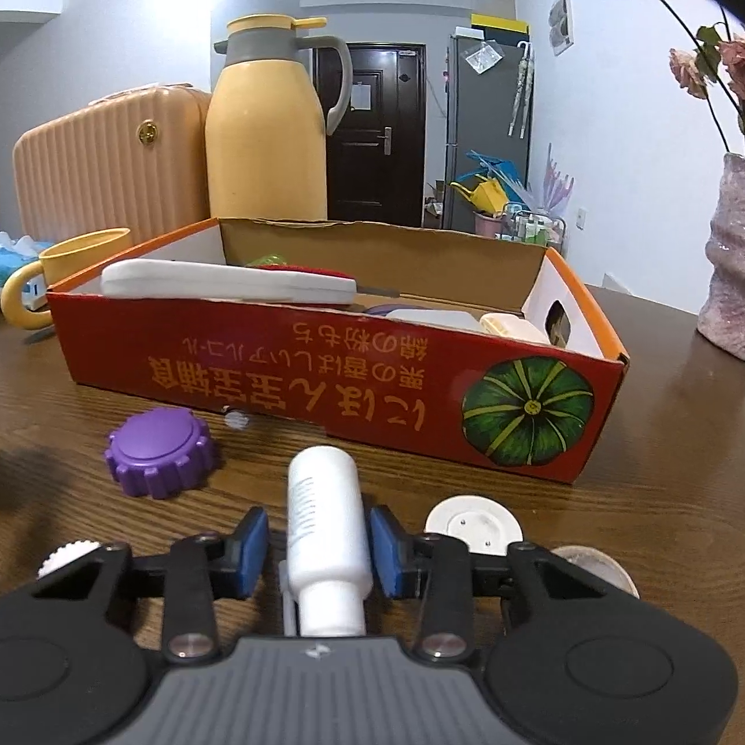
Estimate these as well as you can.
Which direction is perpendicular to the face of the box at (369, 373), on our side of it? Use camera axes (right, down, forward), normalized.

[-0.23, 0.51, -0.83]

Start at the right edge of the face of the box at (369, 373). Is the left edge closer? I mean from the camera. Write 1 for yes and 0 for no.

0

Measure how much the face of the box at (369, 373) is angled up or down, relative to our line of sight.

down by 32°

